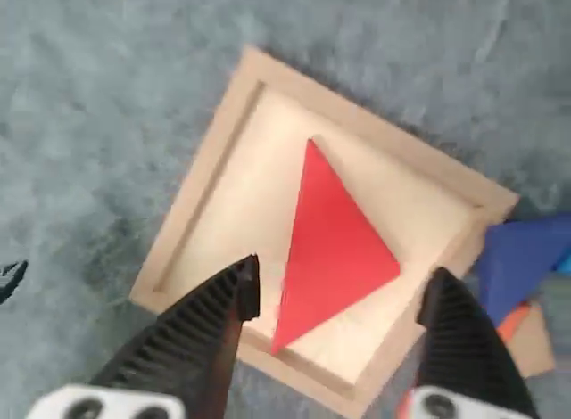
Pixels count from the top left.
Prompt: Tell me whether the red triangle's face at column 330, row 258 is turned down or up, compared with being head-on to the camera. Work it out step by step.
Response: Normal (right, down, forward): x=-0.11, y=0.20, z=-0.97
Result: Down.

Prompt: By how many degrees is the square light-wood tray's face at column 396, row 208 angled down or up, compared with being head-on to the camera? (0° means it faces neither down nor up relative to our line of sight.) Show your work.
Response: Normal (right, down, forward): x=-0.14, y=0.19, z=-0.97
Result: Down by 11°.

